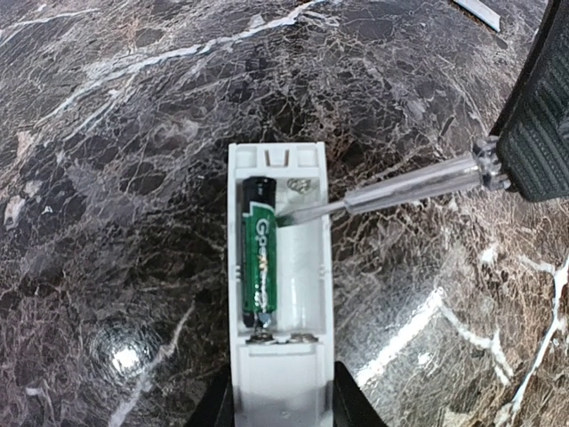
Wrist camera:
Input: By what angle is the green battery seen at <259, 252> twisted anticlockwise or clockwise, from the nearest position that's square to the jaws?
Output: Clockwise by 1°
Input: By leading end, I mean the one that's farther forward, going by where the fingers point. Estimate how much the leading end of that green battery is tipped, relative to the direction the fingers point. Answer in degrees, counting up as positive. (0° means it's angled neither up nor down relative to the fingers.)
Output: 54
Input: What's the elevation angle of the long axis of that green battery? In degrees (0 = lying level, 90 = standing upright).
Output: 3°
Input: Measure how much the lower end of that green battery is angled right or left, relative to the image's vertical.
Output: 0°
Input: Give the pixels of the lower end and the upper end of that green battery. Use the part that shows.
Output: <259, 327> and <260, 177>
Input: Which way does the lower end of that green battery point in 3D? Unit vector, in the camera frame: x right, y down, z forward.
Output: [0.01, 0.98, -0.21]
